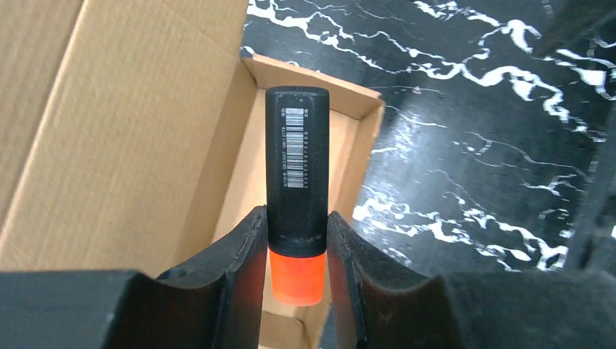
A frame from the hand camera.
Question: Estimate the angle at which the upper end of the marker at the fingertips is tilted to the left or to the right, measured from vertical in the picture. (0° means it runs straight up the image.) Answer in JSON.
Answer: {"direction": "none", "degrees": 0}

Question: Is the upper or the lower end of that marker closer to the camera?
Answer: Upper

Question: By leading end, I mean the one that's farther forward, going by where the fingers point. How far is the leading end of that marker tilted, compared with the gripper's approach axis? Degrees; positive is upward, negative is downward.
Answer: 55

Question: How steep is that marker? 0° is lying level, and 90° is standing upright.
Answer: 18 degrees

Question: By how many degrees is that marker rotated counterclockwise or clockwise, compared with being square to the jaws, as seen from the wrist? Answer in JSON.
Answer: {"direction": "none", "degrees": 0}

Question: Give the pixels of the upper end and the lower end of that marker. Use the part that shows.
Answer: (298, 86) and (299, 305)

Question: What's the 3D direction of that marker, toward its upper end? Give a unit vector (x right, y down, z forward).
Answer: [0.00, -0.97, -0.26]

